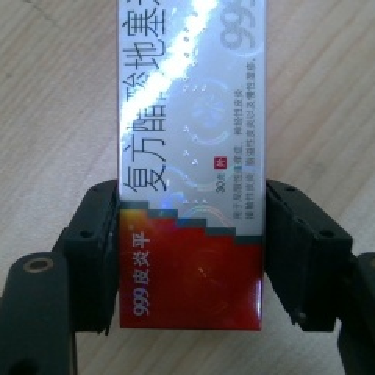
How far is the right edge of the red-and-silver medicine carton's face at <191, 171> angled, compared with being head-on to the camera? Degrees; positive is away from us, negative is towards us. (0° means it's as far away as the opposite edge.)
3

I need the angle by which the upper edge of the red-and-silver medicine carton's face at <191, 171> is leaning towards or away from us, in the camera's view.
1° towards us.

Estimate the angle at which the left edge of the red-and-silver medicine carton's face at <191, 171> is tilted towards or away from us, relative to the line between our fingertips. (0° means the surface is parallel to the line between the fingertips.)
4° away from us.

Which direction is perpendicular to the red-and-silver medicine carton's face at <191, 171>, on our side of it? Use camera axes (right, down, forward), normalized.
x=0.03, y=0.06, z=-1.00

